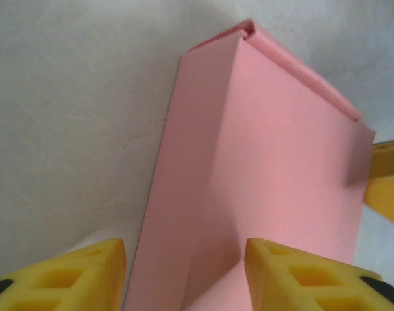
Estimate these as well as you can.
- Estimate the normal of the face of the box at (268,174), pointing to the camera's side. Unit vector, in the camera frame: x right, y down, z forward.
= [0.61, 0.08, -0.79]
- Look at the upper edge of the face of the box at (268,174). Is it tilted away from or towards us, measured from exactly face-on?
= towards
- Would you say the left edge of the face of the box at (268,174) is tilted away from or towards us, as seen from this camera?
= towards
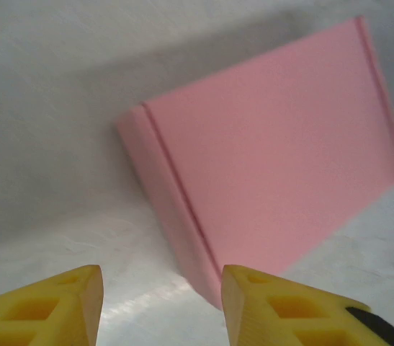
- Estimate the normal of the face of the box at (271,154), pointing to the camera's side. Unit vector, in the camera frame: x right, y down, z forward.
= [0.48, -0.01, -0.88]
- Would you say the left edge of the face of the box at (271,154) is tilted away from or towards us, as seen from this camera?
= towards
